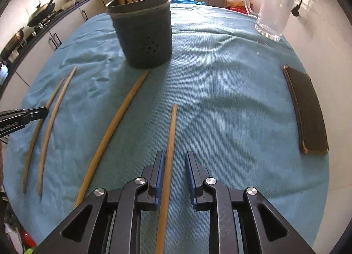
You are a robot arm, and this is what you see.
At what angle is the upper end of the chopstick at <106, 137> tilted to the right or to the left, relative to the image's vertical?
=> 27 degrees to the right
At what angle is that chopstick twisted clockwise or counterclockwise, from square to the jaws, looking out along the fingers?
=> 28 degrees clockwise
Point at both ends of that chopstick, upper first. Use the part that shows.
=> <148, 70> and <77, 208>
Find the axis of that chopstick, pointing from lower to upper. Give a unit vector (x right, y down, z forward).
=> x=0.37, y=-0.86, z=0.34
